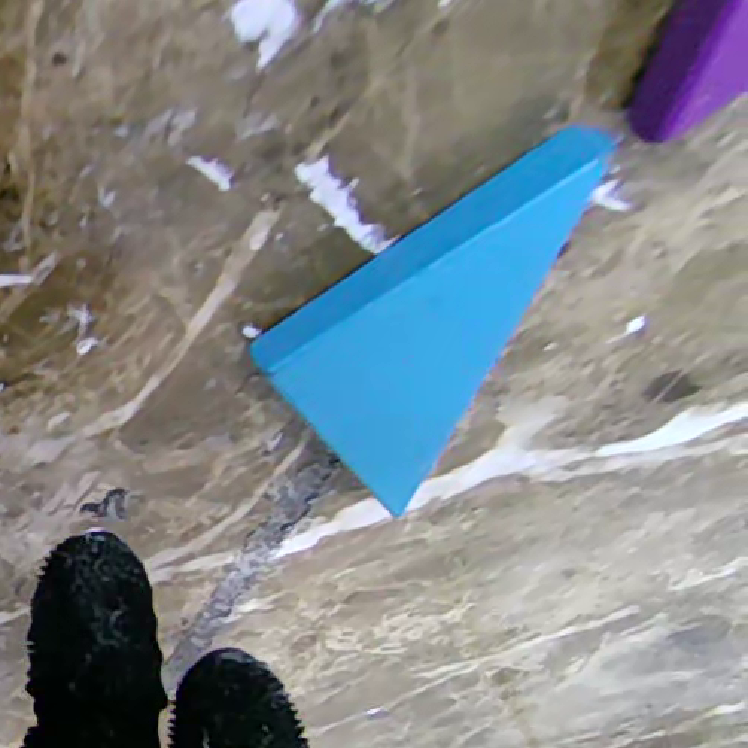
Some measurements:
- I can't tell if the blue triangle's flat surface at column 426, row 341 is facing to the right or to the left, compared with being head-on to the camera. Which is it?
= right
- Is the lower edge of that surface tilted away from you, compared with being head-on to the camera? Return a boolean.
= true
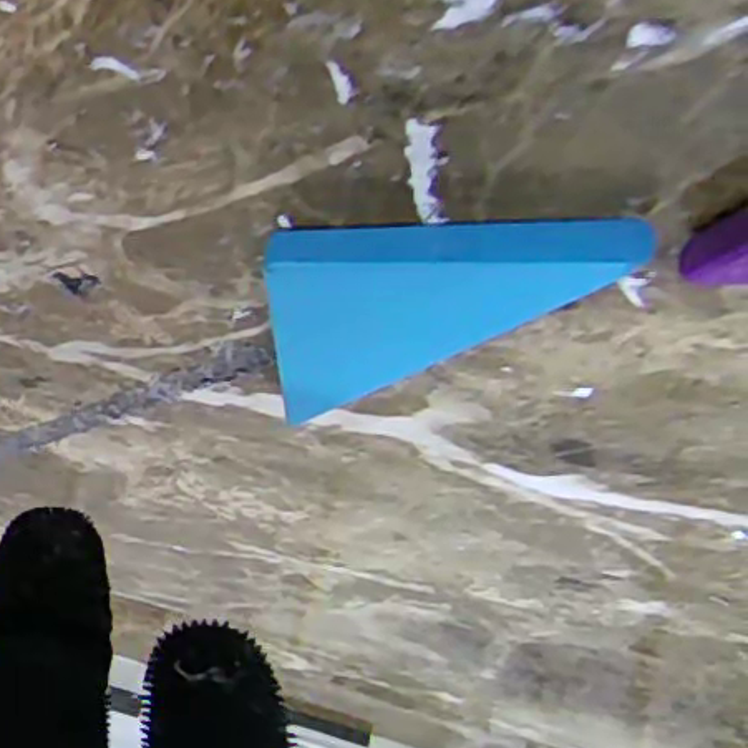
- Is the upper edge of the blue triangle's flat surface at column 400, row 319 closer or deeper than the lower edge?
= closer
